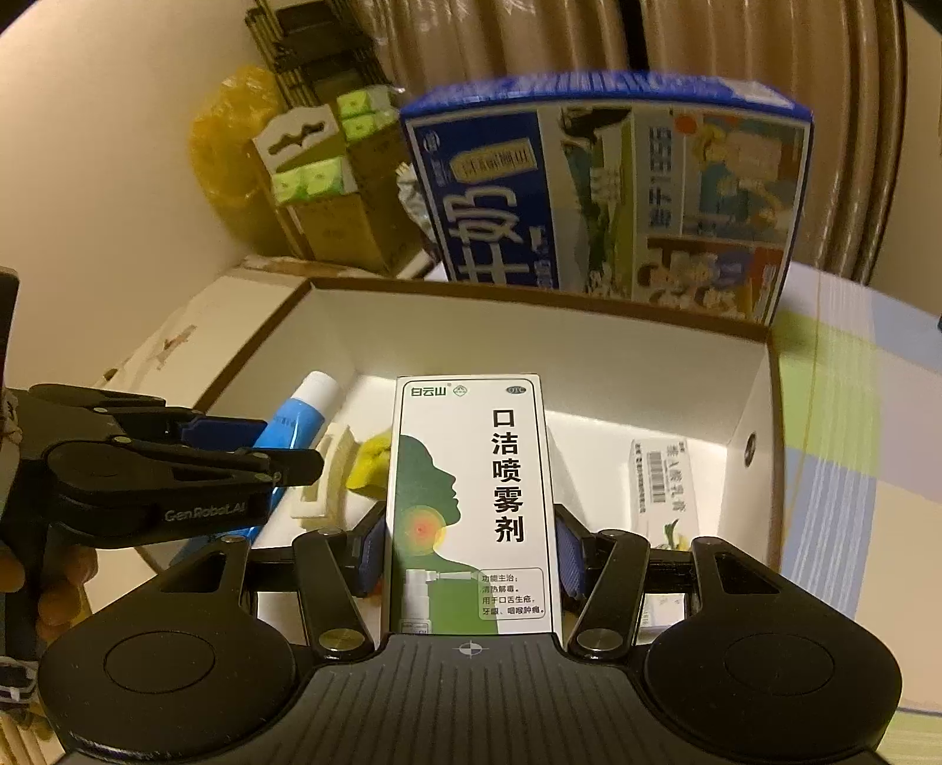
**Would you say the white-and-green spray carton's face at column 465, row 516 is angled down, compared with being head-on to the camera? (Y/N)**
N

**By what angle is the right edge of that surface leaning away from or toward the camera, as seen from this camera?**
3° toward

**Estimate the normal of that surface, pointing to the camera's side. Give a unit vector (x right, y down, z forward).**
[-0.04, -0.58, -0.82]

